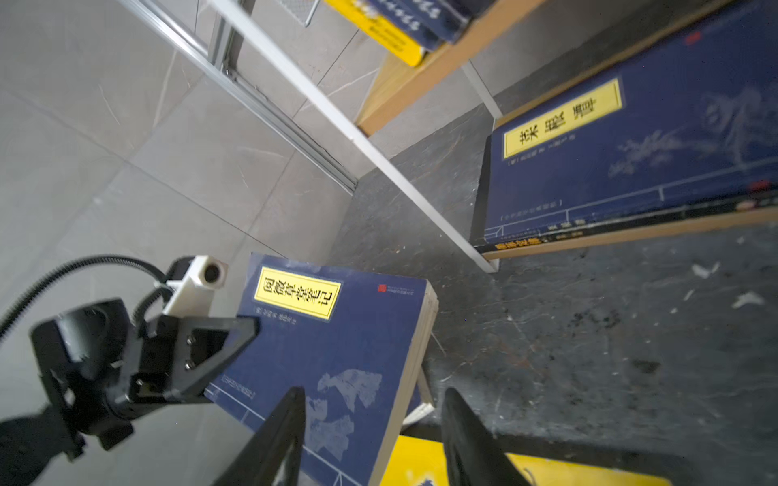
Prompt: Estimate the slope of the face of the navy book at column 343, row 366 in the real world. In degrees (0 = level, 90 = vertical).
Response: 23 deg

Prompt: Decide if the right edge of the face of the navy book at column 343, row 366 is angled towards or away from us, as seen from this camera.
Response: Towards us

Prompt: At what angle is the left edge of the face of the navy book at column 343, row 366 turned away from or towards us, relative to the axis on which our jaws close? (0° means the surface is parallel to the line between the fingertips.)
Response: Away from us by 27 deg

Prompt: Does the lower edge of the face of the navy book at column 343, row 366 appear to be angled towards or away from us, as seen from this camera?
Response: Towards us

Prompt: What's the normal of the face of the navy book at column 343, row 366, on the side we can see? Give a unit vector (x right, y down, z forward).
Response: (-0.40, -0.47, -0.79)

